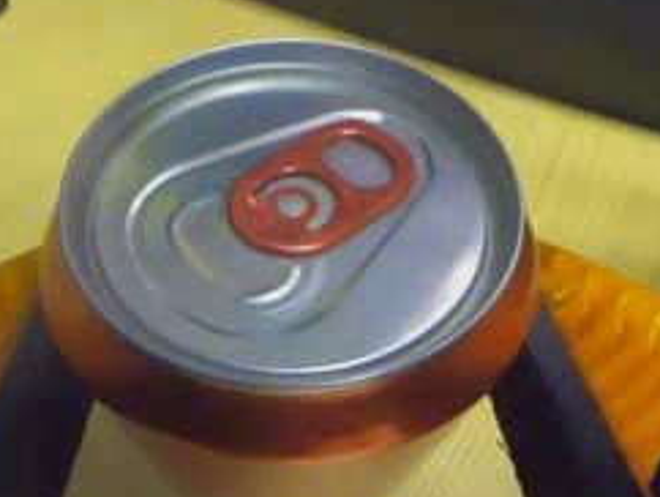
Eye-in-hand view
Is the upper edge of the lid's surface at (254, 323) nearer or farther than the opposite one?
Farther
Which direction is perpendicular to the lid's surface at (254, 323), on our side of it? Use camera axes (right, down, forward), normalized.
[0.04, -0.31, -0.95]
